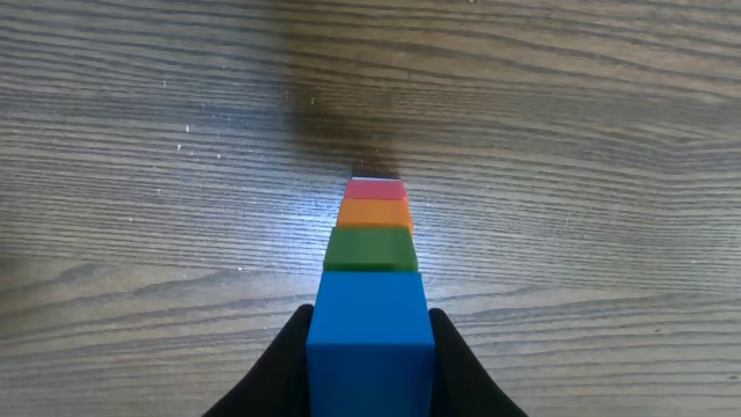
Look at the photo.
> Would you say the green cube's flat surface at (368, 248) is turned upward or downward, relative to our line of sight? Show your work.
Normal (right, down, forward): [-0.01, -0.92, -0.38]
Result: Up
